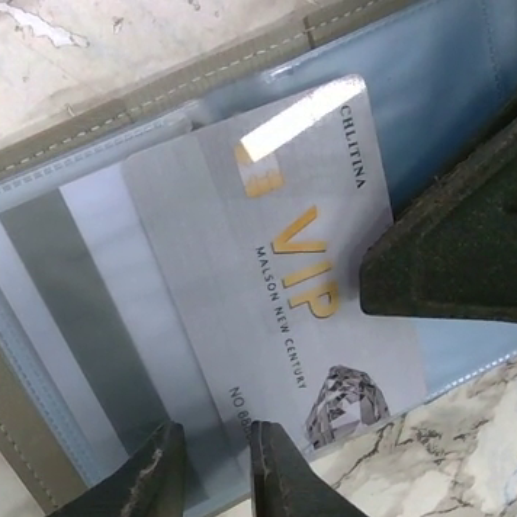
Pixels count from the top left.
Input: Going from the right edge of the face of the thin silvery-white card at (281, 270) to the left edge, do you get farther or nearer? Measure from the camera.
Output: nearer
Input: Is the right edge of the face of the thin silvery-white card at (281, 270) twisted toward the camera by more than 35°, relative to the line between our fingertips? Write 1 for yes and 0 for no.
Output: 0
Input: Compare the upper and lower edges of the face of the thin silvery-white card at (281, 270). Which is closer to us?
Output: upper
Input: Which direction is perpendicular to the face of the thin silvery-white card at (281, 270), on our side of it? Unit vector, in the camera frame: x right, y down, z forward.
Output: x=0.35, y=0.18, z=-0.92
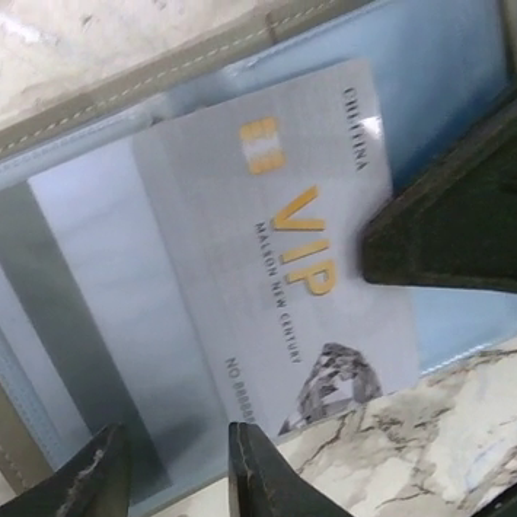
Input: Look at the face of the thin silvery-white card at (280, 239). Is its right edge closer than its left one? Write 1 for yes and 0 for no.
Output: 0
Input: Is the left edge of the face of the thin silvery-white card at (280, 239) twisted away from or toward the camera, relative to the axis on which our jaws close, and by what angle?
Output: toward by 12°
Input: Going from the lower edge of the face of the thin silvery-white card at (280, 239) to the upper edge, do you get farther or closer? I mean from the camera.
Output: closer
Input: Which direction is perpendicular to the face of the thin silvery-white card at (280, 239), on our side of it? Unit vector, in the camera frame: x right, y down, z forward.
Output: x=0.28, y=0.27, z=-0.92
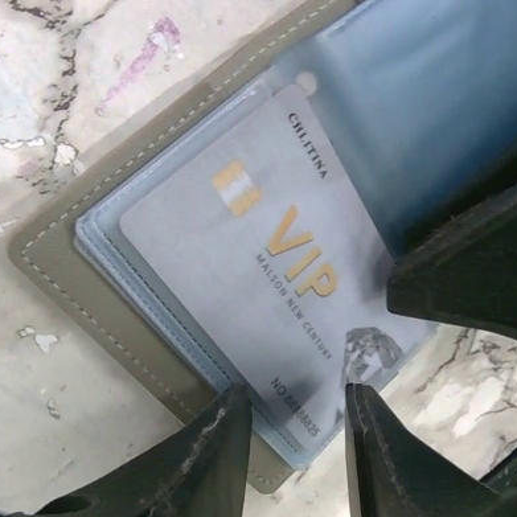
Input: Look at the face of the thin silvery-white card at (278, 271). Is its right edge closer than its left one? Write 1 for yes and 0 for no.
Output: 0
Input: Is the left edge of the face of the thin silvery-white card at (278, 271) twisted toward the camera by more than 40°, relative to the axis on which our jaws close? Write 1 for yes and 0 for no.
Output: 0
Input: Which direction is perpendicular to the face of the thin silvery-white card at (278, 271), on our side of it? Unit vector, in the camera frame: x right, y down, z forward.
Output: x=0.42, y=0.19, z=-0.89
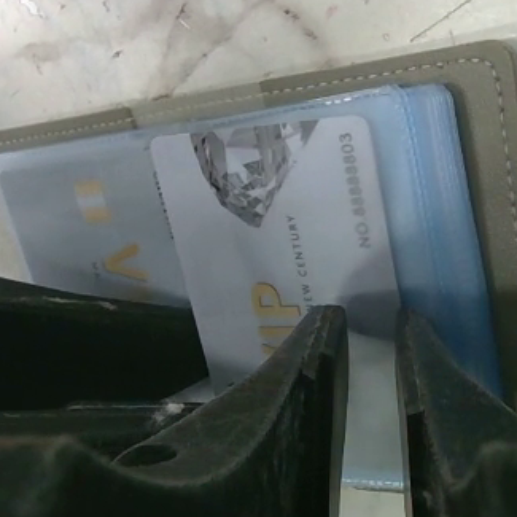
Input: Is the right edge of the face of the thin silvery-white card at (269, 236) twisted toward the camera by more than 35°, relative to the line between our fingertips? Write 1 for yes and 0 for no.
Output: 0
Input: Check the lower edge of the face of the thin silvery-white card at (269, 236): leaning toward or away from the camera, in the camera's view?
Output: away
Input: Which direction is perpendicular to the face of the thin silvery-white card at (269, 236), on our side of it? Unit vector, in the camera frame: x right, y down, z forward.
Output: x=-0.55, y=0.32, z=-0.77
